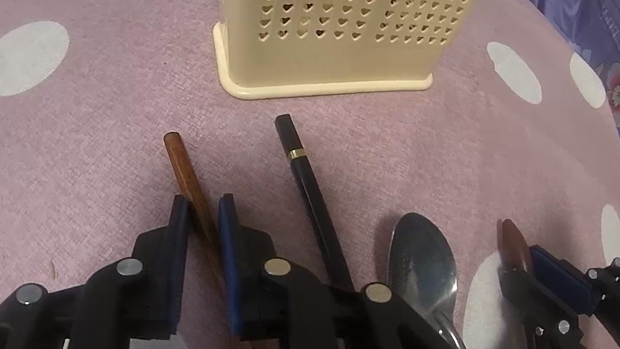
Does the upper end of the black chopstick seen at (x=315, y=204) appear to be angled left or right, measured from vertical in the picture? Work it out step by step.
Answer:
Ends: upper (x=280, y=114); lower (x=344, y=294)
Result: left
